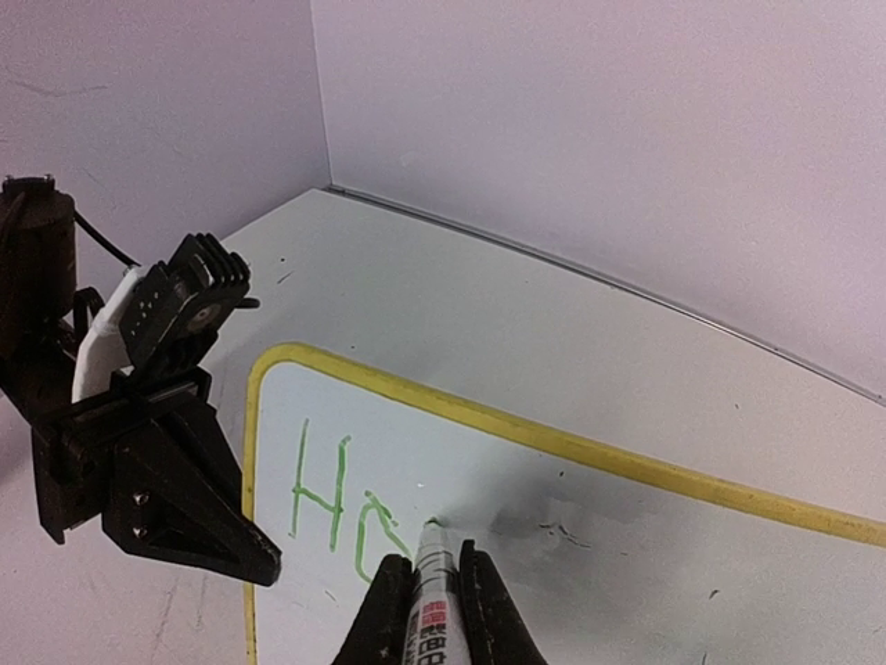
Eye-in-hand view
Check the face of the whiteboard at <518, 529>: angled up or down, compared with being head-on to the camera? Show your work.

Normal (right, down, forward): x=-0.36, y=0.16, z=-0.92
Result: down

